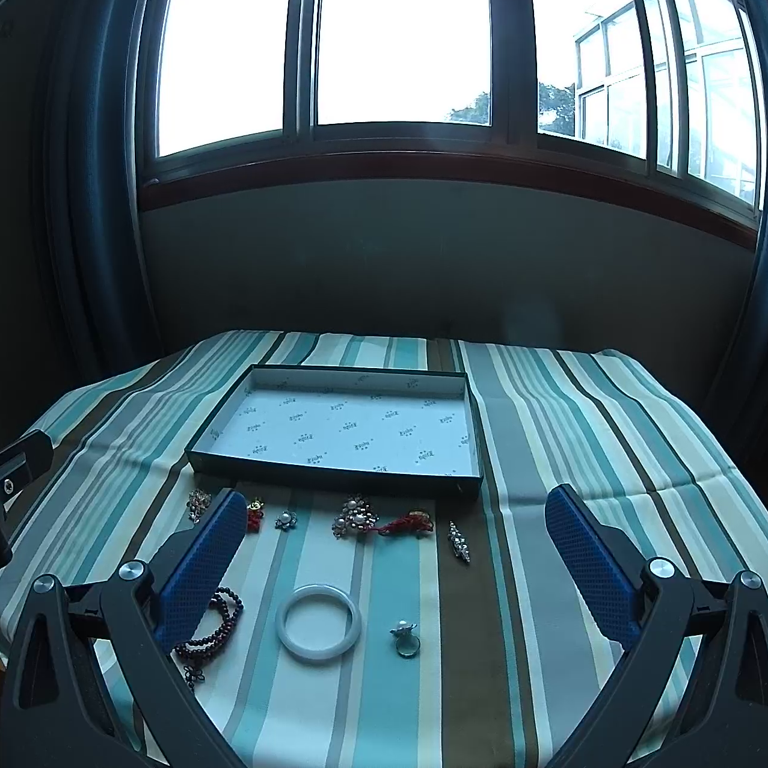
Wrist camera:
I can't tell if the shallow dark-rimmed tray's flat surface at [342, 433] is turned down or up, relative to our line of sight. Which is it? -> Up.
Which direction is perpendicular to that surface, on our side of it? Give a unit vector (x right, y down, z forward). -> (-0.01, -0.85, -0.52)
